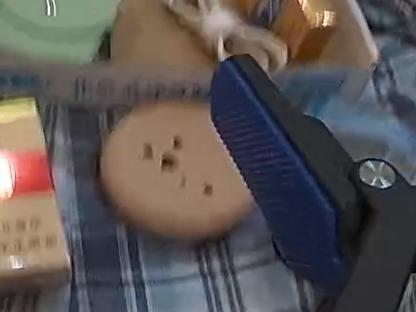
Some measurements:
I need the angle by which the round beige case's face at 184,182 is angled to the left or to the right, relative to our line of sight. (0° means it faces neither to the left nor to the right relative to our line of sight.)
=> To the right by 17 degrees.
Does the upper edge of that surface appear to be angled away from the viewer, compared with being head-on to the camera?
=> Yes.
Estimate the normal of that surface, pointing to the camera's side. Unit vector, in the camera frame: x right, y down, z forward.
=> [0.27, -0.56, -0.79]
